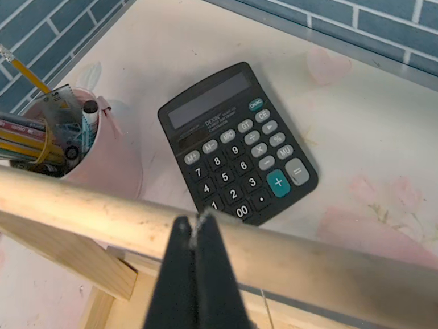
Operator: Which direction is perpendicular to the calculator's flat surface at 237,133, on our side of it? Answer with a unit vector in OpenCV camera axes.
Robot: (-0.10, -0.28, -0.96)
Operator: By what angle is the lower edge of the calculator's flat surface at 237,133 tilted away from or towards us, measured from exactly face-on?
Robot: 20° towards
